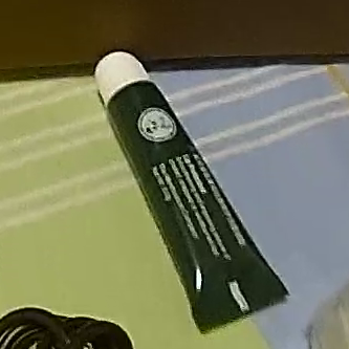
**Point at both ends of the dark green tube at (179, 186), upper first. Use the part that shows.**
(108, 53) and (247, 321)

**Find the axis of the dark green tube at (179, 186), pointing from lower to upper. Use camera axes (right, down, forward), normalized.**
[-0.43, -0.82, 0.37]

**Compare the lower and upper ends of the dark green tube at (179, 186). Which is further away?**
The upper end

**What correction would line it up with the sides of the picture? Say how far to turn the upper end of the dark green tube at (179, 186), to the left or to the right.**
Turn it 27 degrees to the right

